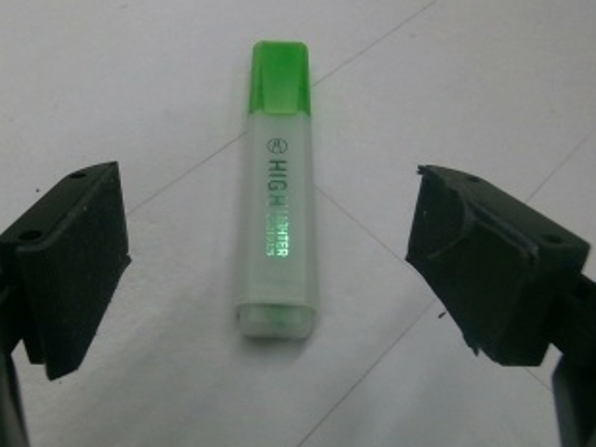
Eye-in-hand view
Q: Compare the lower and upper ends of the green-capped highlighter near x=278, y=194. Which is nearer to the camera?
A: lower
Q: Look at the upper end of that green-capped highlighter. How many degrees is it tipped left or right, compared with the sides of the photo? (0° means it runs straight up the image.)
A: right by 1 degree
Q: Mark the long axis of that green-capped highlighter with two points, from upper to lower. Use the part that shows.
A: x=280, y=42 and x=277, y=337
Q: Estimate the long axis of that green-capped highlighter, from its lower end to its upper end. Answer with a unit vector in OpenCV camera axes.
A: x=-0.01, y=-0.89, z=0.46
